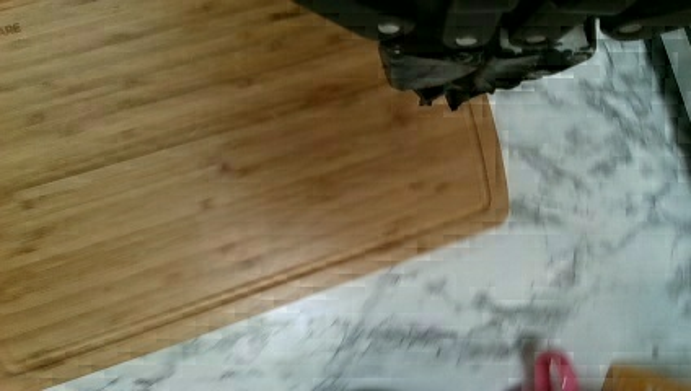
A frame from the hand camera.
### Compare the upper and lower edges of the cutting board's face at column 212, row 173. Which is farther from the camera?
Upper.

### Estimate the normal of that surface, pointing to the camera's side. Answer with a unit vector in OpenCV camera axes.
(0.13, -0.10, -0.99)

